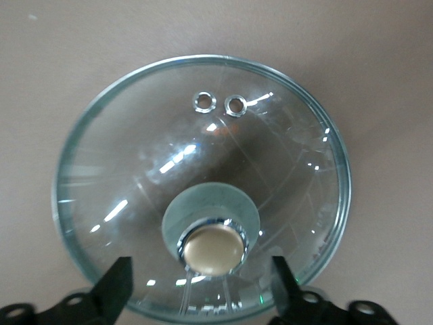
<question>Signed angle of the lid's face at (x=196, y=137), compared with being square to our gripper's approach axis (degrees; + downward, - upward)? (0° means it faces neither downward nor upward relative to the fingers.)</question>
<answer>11</answer>
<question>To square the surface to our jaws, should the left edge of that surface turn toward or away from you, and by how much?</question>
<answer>Turn it 5° away from me.</answer>
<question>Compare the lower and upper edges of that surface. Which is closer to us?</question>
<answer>Upper.</answer>
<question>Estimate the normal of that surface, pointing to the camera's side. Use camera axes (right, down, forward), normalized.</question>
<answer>(0.08, 0.27, -0.96)</answer>
